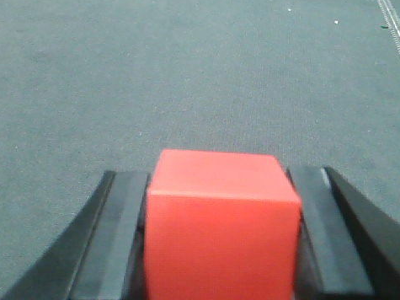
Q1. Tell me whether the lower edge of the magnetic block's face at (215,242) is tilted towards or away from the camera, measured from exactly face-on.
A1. away

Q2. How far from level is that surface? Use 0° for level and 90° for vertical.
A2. 62 degrees

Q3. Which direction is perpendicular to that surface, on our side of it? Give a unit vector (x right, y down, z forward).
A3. (-0.03, 0.29, -0.96)

